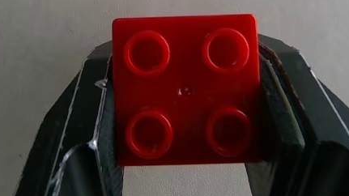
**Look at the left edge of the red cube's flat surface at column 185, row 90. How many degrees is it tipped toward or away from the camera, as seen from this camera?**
Toward by 4 degrees.

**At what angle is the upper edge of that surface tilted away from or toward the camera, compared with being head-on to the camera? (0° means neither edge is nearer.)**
Toward by 11 degrees.

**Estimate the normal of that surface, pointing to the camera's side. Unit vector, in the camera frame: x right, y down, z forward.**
[0.03, 0.21, -0.98]

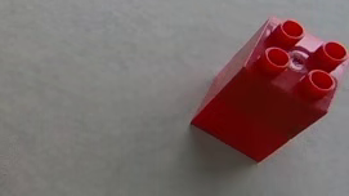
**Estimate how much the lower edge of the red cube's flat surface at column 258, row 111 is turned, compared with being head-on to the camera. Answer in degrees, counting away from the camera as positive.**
38

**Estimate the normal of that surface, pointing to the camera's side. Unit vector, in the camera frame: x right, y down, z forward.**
[-0.34, 0.58, -0.74]

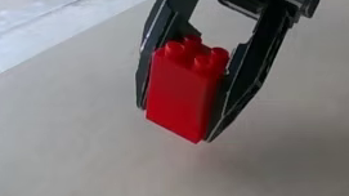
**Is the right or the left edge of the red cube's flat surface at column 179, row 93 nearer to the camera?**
Right.

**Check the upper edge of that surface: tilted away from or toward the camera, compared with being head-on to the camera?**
Toward.

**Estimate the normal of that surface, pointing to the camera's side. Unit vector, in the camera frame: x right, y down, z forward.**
[-0.53, 0.29, -0.80]

